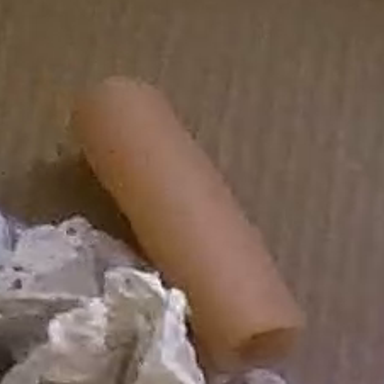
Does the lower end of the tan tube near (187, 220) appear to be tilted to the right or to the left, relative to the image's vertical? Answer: Right.
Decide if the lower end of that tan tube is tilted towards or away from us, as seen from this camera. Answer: Towards.
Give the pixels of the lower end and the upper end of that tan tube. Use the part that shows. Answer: (272, 362) and (98, 82)
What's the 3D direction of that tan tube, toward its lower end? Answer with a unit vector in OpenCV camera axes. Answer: (0.45, 0.76, -0.47)
